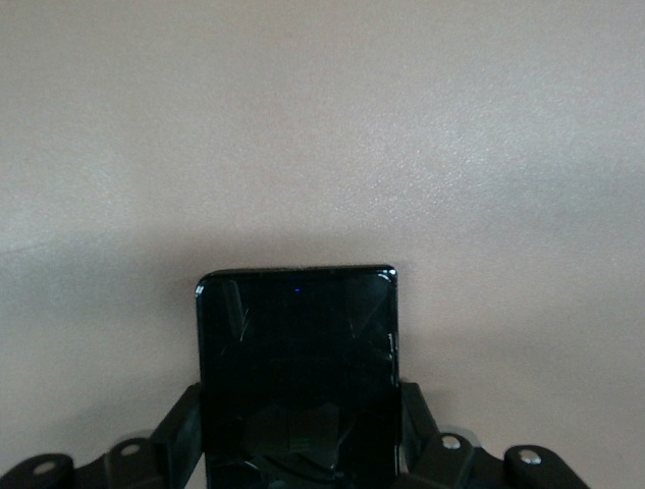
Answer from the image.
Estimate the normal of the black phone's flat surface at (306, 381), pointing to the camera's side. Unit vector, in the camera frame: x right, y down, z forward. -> (0.03, 0.02, -1.00)
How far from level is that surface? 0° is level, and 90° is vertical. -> 2 deg
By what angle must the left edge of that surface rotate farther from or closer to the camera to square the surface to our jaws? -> turn it 3 deg farther from the camera
